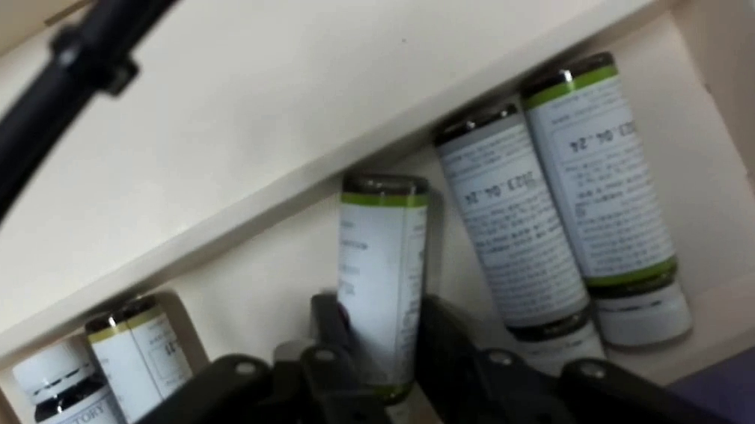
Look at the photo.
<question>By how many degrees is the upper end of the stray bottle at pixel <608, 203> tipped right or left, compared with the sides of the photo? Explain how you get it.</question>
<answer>Ends: upper <564, 66>; lower <654, 343>
Result: left by 18°</answer>
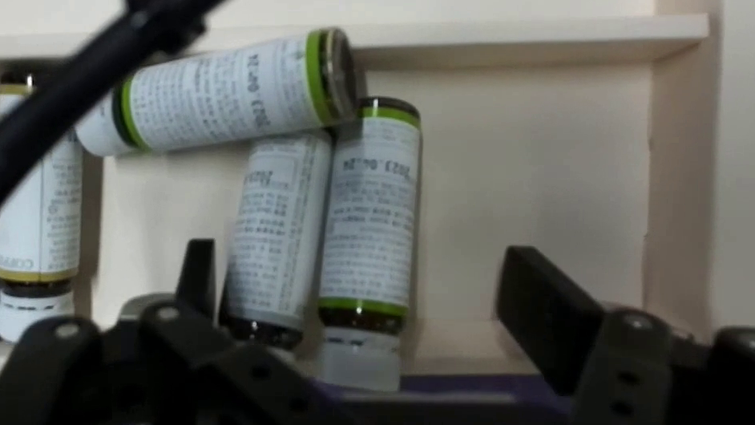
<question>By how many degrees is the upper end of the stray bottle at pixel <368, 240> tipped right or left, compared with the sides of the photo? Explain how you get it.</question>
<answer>Ends: upper <381, 97>; lower <354, 387>
Result: right by 5°</answer>
